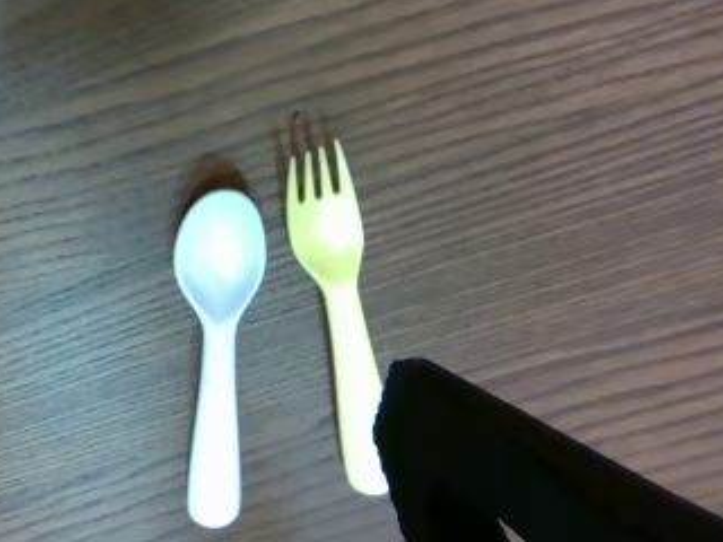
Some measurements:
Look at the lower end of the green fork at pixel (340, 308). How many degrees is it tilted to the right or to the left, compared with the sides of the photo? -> 10° to the right
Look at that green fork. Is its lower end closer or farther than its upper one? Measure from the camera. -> farther
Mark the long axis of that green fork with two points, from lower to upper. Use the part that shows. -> (373, 495) and (311, 142)
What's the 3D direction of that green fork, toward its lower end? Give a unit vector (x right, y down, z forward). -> [0.10, 0.84, 0.53]
